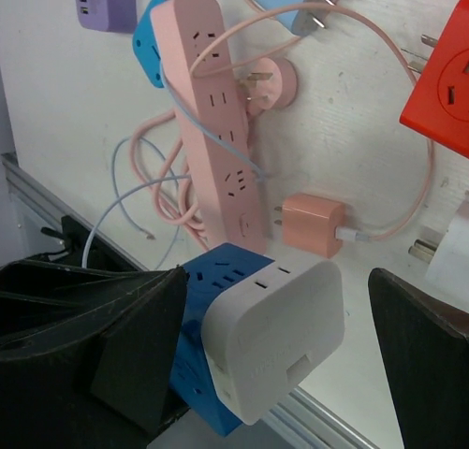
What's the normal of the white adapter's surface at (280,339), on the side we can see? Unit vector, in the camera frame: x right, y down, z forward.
x=0.59, y=0.19, z=-0.79
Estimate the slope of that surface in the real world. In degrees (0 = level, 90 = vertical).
78 degrees
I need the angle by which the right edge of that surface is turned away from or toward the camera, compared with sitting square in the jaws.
43 degrees away from the camera
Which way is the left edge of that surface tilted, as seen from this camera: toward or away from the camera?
Toward the camera
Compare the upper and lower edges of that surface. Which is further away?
The lower edge
